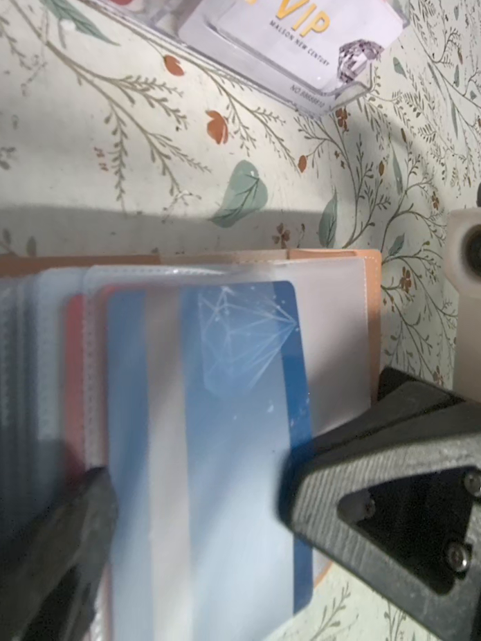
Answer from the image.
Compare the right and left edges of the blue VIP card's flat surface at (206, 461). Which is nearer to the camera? left
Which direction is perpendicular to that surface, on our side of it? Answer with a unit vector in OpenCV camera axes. x=0.57, y=0.03, z=-0.82
